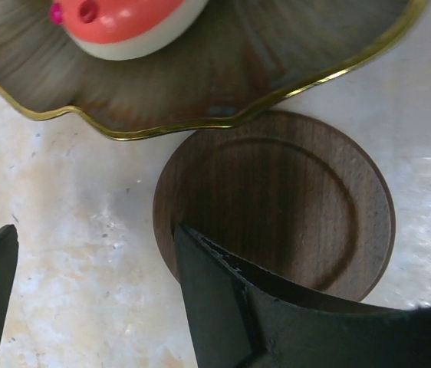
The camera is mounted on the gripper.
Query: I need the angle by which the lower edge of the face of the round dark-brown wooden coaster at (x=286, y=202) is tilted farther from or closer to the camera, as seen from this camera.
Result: 6 degrees farther
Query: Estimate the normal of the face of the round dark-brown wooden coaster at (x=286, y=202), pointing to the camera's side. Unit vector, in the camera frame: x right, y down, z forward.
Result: x=-0.22, y=0.06, z=-0.97
